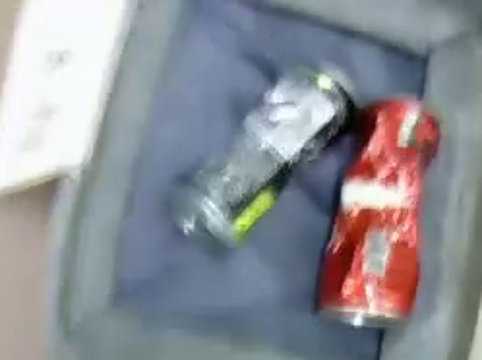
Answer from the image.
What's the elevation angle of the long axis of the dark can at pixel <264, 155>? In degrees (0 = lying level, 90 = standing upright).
1°
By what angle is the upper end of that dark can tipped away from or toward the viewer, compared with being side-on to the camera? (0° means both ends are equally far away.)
23° away
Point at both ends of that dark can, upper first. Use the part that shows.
<341, 74> and <190, 238>
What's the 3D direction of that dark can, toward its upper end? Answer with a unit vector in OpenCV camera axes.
x=0.62, y=-0.71, z=0.34
